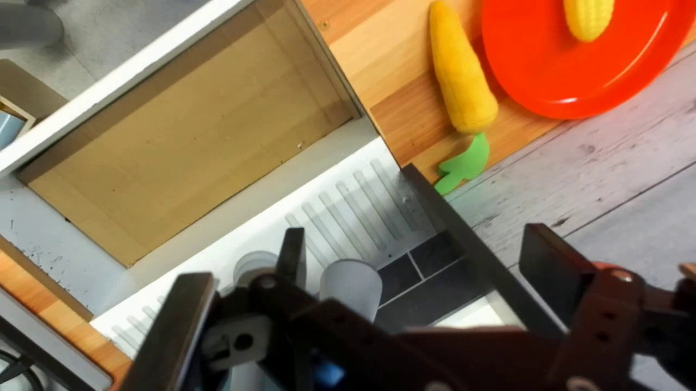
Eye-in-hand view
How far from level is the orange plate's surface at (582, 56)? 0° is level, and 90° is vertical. 12°
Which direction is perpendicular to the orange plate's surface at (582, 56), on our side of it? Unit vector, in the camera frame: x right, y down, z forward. (-0.01, 0.29, -0.96)
